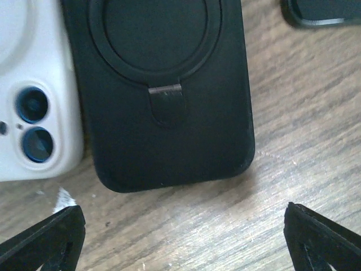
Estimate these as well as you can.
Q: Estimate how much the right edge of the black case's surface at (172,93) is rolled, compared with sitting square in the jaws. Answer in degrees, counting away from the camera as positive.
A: 1
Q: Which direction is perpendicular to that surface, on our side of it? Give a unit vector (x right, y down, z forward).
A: [0.01, 0.13, -0.99]
